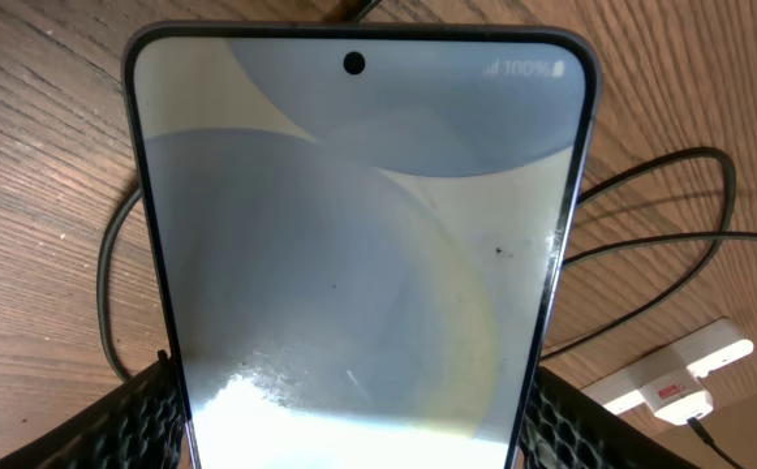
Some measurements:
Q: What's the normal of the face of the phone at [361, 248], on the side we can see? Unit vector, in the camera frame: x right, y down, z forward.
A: [-0.01, 0.39, -0.92]
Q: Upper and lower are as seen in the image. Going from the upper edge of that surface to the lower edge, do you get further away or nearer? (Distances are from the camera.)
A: further away
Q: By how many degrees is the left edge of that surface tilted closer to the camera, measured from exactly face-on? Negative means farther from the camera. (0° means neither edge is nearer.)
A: -3
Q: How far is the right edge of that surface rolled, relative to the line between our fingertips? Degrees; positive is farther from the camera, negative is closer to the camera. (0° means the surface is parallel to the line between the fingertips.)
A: -3
